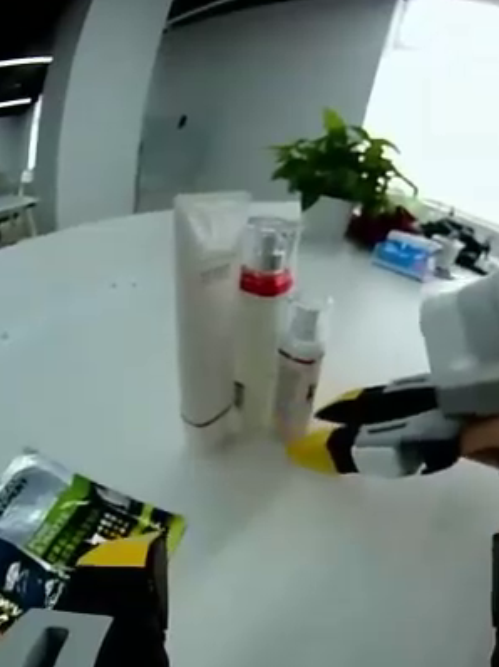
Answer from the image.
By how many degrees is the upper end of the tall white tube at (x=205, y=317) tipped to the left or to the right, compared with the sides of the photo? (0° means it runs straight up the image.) right by 2 deg
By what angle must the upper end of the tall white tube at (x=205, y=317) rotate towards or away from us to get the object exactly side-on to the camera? turn it away from us by 28 deg
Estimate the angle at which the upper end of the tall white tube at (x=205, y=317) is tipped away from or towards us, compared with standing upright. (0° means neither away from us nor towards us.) away by 2 deg
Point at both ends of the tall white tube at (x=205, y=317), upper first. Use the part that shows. (x=215, y=191) and (x=205, y=445)
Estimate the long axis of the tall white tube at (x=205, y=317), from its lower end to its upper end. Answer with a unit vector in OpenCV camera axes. (0.08, -0.89, -0.45)
